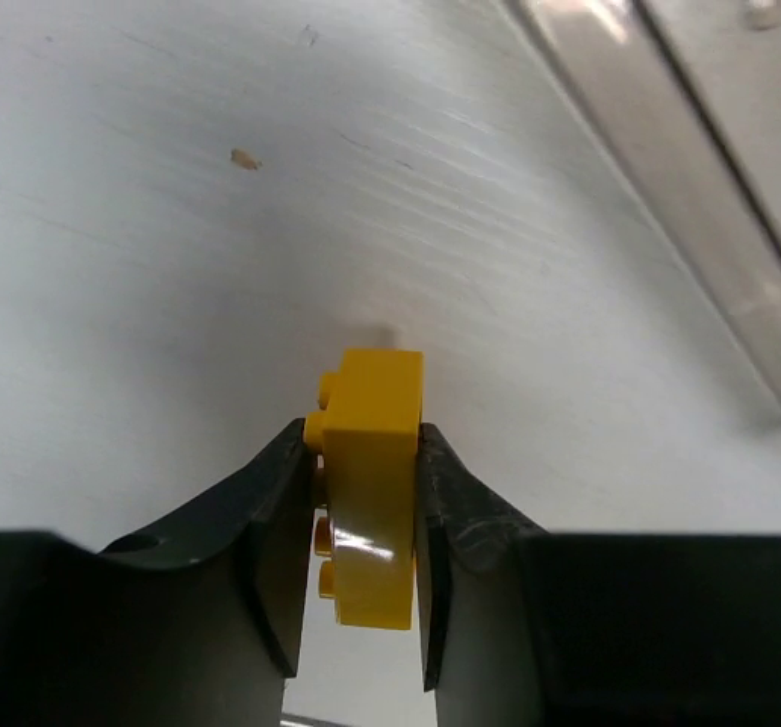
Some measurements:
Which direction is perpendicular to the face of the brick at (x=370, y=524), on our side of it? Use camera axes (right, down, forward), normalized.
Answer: x=-0.02, y=0.48, z=-0.88
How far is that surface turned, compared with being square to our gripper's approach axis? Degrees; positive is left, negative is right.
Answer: 1
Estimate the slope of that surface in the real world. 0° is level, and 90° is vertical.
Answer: 4°
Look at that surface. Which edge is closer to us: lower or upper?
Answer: upper
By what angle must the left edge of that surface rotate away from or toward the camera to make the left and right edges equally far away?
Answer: turn it 4° toward the camera
